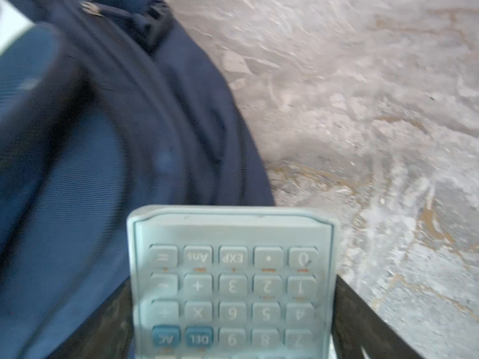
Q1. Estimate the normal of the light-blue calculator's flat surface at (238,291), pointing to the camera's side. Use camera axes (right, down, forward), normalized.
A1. (0.05, 0.17, -0.98)

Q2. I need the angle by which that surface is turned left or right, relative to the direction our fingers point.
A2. 0 deg.

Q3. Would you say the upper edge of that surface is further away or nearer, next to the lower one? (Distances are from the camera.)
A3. Nearer.

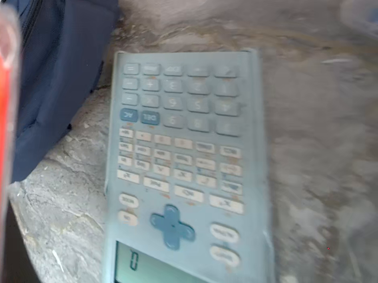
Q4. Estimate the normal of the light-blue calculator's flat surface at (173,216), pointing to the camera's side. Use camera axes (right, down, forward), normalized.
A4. (-0.16, -0.09, -0.98)

